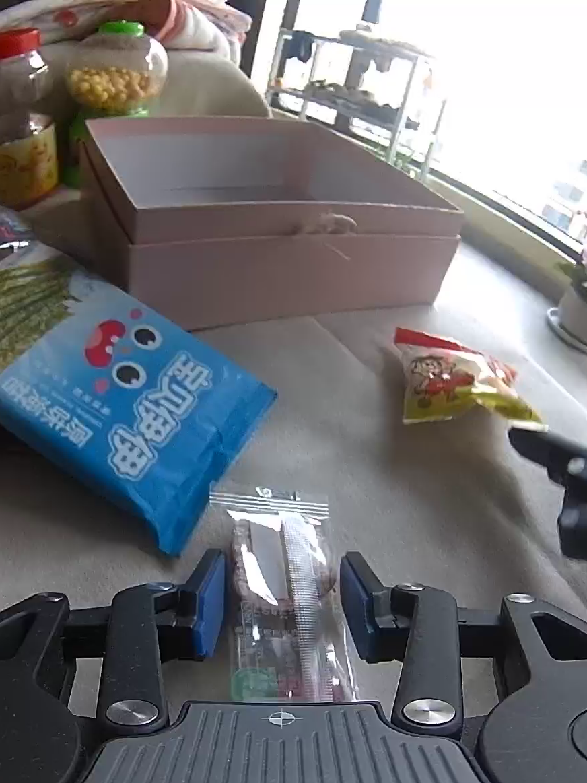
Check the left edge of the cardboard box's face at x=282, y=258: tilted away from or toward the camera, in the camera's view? toward
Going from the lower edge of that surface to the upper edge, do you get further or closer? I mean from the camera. closer
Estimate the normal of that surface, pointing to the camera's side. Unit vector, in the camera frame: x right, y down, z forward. x=0.44, y=0.65, z=-0.62
